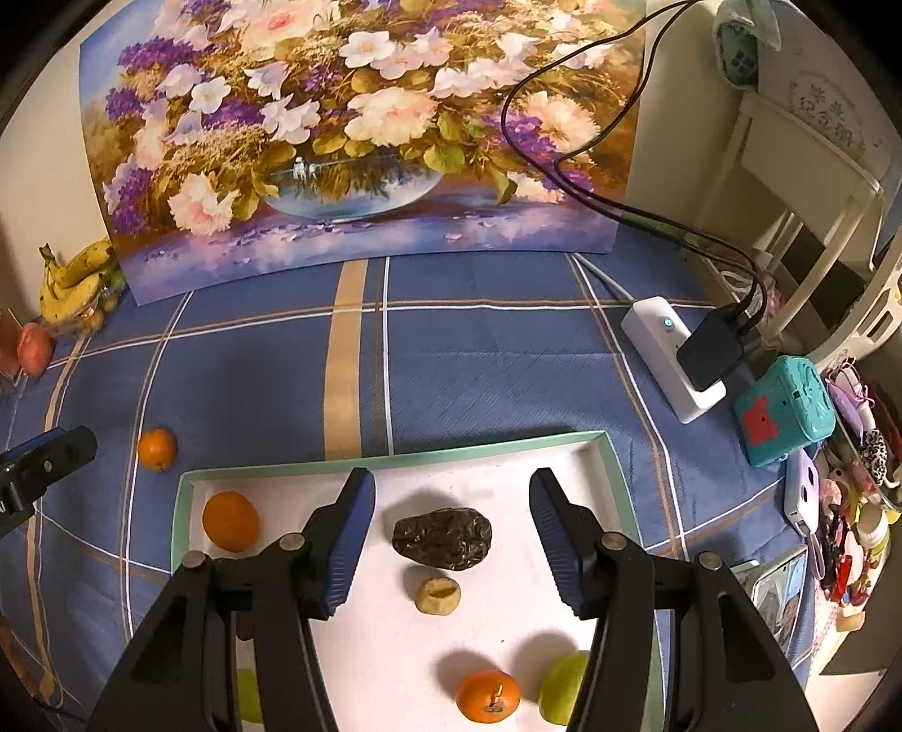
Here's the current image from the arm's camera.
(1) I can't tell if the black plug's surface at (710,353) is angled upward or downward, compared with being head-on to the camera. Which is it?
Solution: Down.
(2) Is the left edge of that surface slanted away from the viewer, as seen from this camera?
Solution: Yes.
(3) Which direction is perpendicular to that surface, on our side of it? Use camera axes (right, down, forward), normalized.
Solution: (-0.91, 0.35, -0.22)
